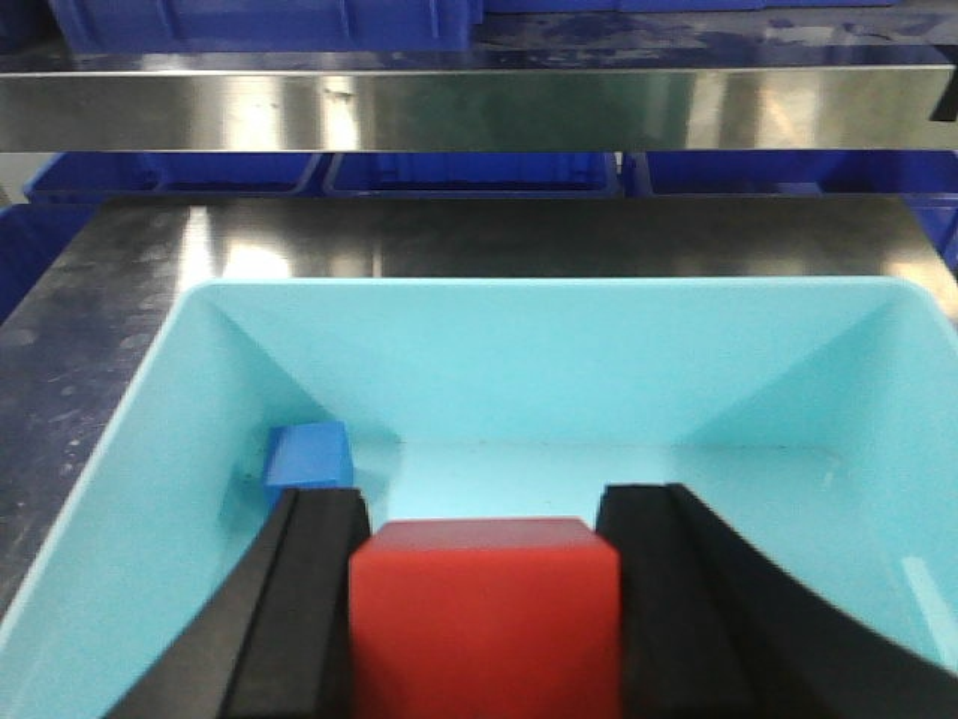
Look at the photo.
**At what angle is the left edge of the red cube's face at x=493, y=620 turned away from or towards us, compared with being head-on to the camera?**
towards by 4°

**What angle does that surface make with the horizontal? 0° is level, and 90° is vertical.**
44°

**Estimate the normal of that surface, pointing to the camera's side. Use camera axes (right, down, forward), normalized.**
[0.05, -0.04, -1.00]

